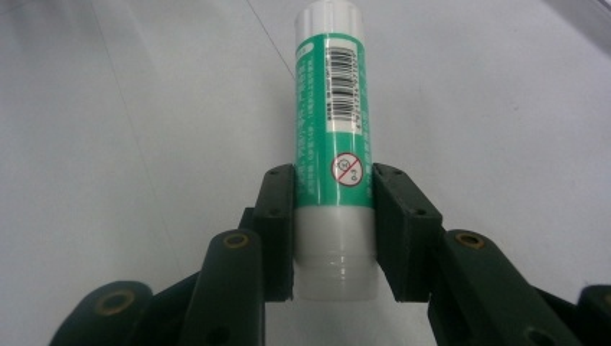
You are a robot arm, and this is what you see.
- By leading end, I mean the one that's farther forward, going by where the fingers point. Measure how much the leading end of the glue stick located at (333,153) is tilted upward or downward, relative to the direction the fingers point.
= 58° up
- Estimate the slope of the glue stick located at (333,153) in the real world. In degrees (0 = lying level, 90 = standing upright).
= 5°
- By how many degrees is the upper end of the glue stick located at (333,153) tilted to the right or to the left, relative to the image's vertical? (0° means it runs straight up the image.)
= 1° left
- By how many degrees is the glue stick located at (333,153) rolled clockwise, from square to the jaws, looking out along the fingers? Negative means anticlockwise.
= 0
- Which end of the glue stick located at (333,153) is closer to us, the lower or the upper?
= Lower
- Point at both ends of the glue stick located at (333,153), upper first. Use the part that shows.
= (331,0) and (335,299)
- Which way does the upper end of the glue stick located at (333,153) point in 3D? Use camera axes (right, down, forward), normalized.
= [0.01, -0.97, 0.24]
